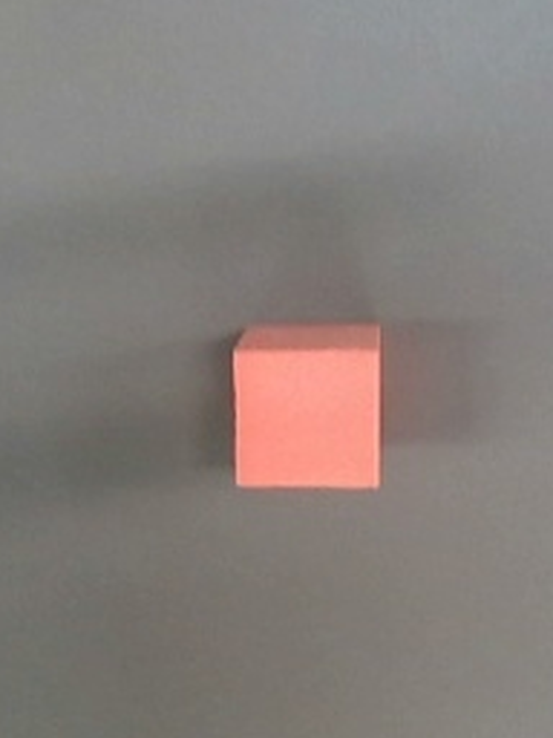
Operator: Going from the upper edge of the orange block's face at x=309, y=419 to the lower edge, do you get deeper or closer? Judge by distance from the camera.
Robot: deeper
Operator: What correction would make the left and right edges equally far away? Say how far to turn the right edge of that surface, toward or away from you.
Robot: turn it away from me by 6 degrees
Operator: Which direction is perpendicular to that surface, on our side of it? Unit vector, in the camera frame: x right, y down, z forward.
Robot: x=-0.13, y=0.21, z=-0.97
